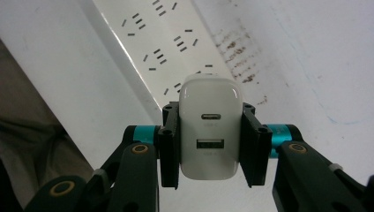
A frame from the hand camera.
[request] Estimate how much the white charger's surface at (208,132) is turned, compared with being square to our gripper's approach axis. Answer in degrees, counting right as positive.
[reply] -2
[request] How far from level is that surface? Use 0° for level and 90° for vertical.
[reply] 1 degree
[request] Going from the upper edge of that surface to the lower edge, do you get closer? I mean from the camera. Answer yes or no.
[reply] No
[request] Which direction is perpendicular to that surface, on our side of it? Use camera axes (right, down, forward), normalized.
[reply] [-0.02, 0.18, -0.98]
